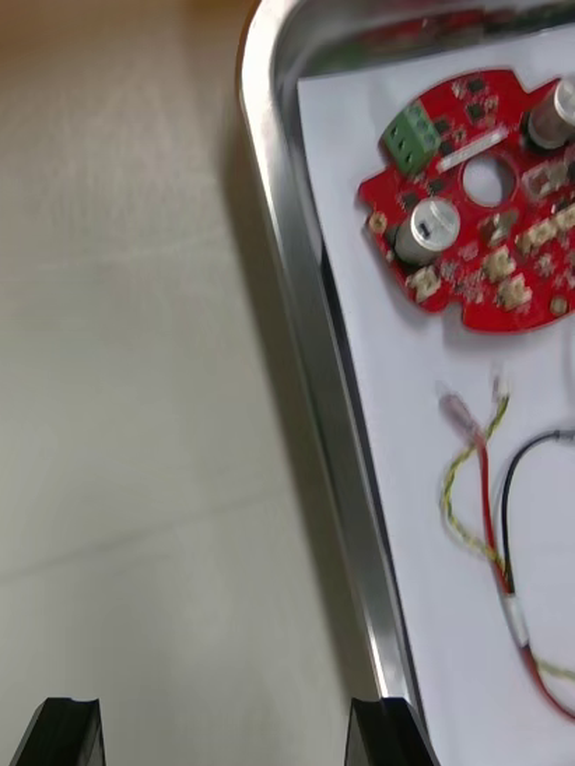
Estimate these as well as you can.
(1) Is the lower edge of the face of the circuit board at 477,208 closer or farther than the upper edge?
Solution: Closer.
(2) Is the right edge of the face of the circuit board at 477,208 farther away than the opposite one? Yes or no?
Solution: Yes.
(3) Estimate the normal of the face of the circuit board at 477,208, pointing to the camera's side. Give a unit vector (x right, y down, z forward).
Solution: (0.16, -0.13, -0.98)
